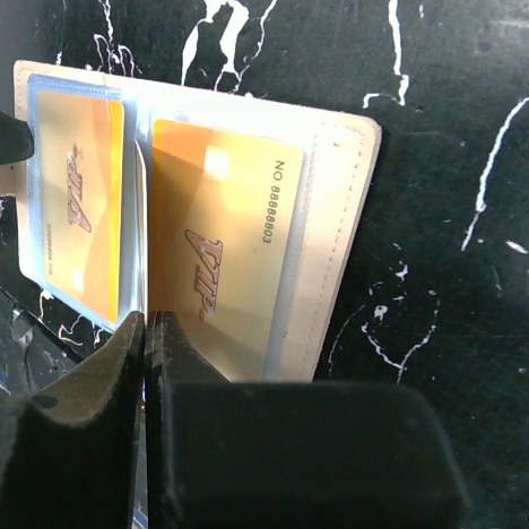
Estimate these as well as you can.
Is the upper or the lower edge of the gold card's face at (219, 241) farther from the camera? The lower edge.
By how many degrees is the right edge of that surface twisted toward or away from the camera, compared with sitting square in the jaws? 39° toward the camera.
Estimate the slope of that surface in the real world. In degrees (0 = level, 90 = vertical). 2°.
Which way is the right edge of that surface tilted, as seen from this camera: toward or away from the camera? Toward the camera.
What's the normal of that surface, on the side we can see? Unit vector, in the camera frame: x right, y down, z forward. x=-0.44, y=0.26, z=-0.86
